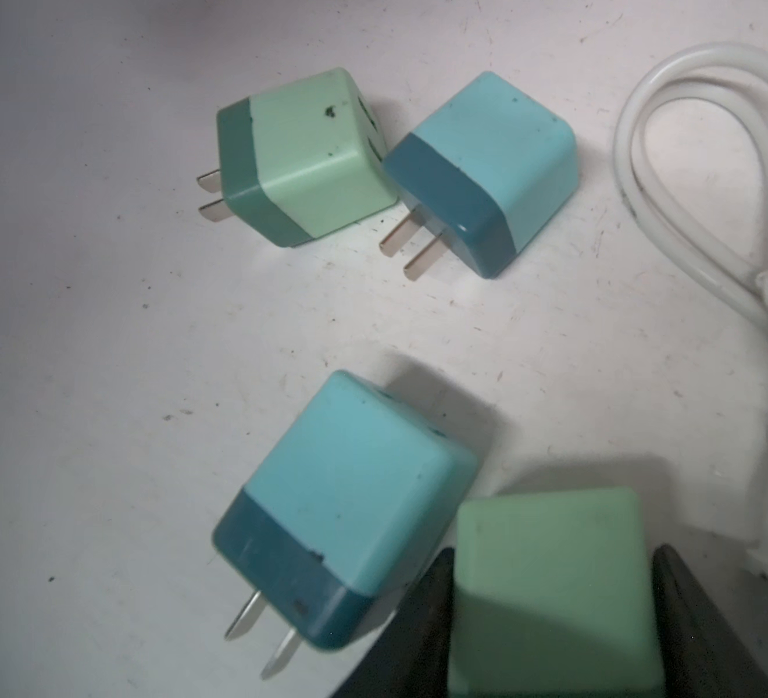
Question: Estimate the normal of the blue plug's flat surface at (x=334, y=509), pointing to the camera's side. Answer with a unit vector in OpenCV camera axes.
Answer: (-0.46, -0.35, -0.82)

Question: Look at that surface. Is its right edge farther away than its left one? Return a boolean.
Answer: false

